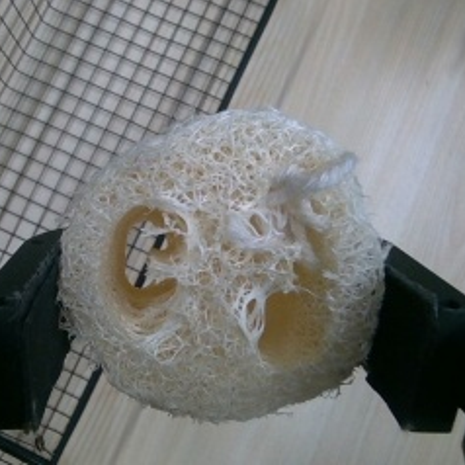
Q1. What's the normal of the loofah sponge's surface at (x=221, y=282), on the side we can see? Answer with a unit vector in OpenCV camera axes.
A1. x=0.07, y=0.18, z=-0.98

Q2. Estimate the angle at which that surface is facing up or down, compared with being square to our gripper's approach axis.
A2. 8 degrees up

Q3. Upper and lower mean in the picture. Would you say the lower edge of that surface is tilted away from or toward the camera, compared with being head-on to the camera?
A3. Away

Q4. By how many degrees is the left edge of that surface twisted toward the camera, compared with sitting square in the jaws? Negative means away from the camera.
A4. -5

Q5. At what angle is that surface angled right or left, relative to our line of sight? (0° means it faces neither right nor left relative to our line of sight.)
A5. 3 degrees right

